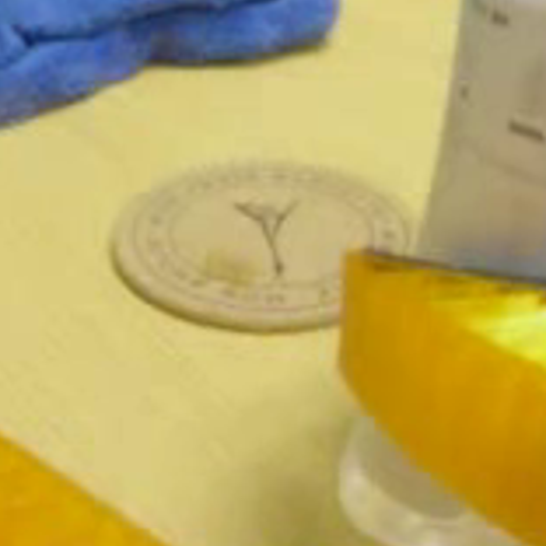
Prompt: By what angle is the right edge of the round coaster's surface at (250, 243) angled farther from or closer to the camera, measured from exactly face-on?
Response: farther from the camera by 5°

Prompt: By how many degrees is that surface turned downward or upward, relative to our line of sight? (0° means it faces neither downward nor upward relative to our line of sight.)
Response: upward by 57°

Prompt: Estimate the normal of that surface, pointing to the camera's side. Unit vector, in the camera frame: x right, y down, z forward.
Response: (0.06, -0.82, -0.57)

